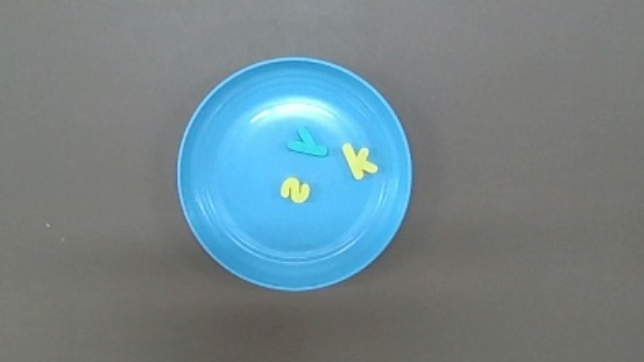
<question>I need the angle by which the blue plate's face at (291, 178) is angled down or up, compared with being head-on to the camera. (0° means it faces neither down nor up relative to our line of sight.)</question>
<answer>7 deg down.</answer>
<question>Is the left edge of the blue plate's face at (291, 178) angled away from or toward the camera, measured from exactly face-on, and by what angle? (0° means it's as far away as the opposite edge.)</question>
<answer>0 deg.</answer>
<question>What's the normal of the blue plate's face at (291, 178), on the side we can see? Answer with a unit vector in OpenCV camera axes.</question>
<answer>x=0.04, y=0.12, z=-0.99</answer>
